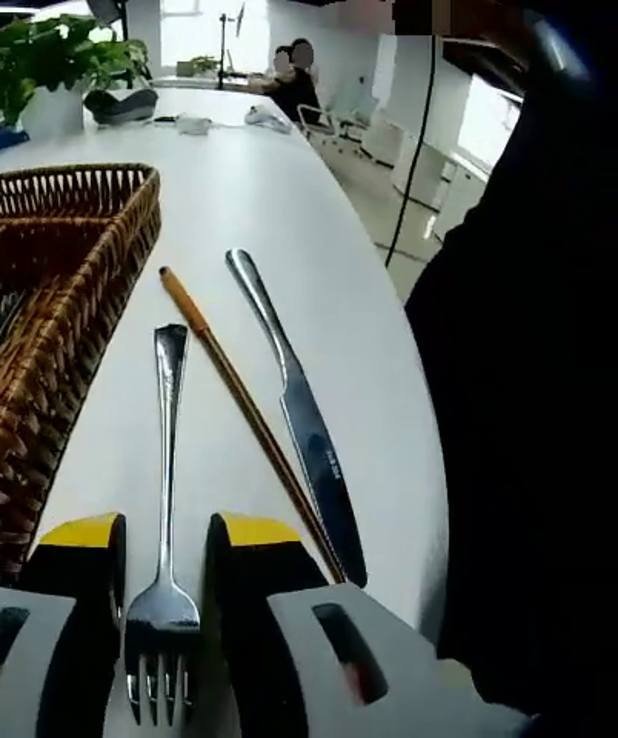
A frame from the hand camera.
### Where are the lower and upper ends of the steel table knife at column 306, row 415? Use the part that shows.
column 352, row 588 and column 233, row 249

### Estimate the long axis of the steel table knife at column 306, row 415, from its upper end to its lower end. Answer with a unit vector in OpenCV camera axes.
(0.36, 0.81, -0.46)

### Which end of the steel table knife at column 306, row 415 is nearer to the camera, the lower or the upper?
the lower end

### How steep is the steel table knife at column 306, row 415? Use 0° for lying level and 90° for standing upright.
1°

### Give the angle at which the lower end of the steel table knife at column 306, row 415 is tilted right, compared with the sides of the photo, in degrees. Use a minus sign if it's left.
19

